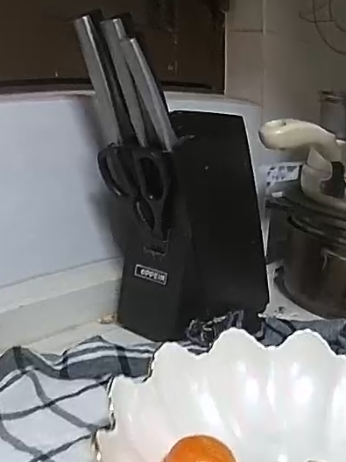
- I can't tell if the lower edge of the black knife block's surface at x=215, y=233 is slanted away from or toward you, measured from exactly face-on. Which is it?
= Away.
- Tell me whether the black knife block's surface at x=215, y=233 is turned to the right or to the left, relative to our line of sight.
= Right.
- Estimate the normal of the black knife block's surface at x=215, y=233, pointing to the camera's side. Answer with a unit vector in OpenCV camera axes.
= (0.71, 0.18, -0.68)
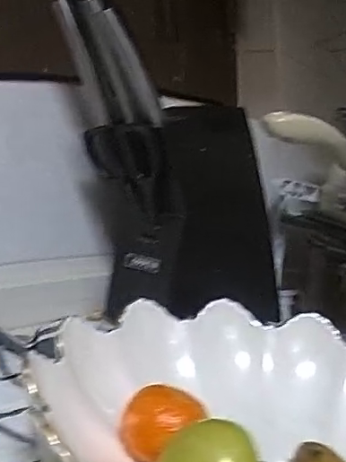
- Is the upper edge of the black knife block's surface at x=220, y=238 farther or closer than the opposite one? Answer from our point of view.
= Closer.
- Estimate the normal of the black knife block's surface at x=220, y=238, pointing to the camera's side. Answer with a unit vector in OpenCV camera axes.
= (0.65, 0.11, -0.75)
